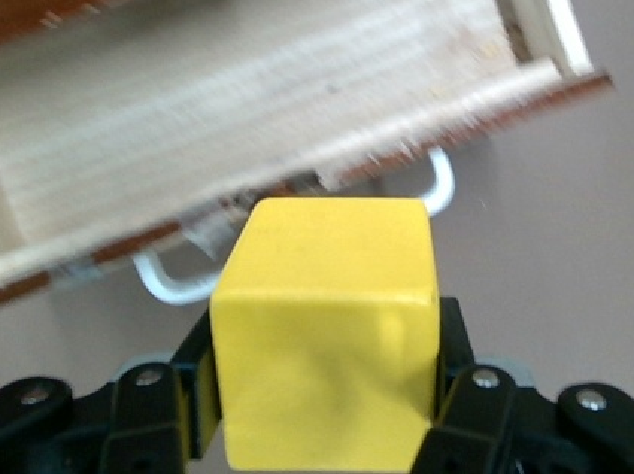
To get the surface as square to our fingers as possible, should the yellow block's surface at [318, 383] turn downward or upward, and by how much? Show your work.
Normal (right, down, forward): x=-0.13, y=0.43, z=-0.89
Fingers: x=0.09, y=-0.31, z=0.95
Result: turn it upward by 7 degrees
